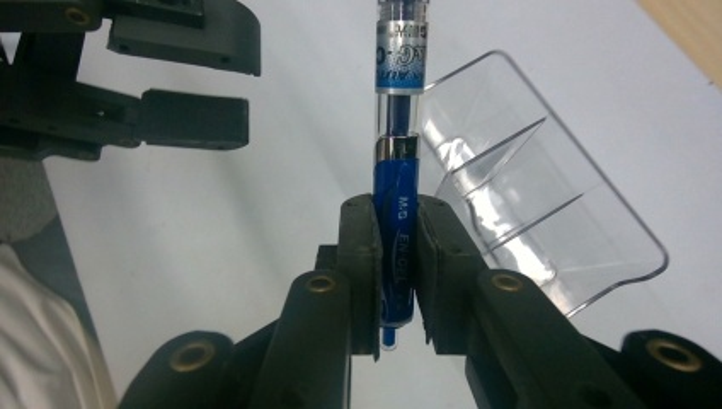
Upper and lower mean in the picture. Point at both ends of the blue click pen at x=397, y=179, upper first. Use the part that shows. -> x=398, y=0 and x=395, y=349
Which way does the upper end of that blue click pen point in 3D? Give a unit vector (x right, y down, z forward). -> x=-0.01, y=-0.97, z=-0.25
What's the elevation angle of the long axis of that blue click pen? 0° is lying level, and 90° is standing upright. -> 28 degrees
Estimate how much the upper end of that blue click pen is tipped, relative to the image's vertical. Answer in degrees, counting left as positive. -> -1
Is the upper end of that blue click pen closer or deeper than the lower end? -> Closer
